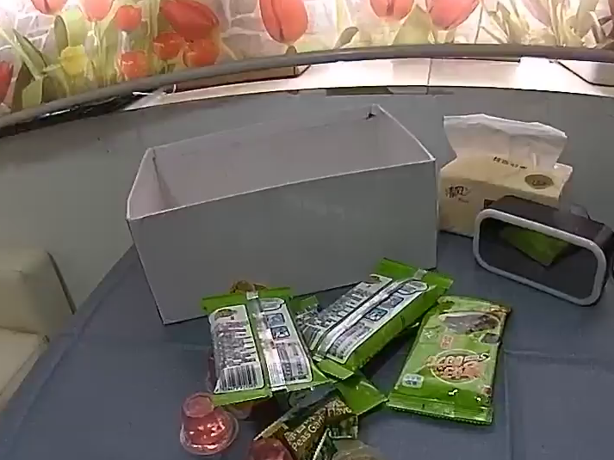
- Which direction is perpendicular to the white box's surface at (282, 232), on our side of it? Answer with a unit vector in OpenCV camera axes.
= [0.16, 0.45, -0.88]
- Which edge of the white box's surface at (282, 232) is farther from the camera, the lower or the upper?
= lower
